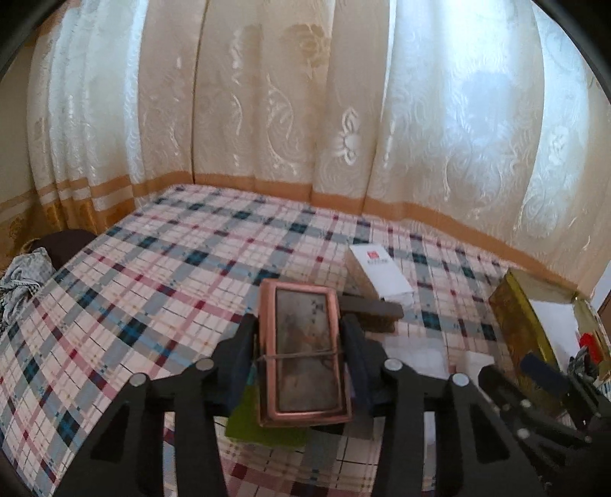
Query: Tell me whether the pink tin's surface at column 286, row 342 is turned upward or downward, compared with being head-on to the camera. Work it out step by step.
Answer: Normal (right, down, forward): (0.28, -0.63, -0.73)
Result: Up.
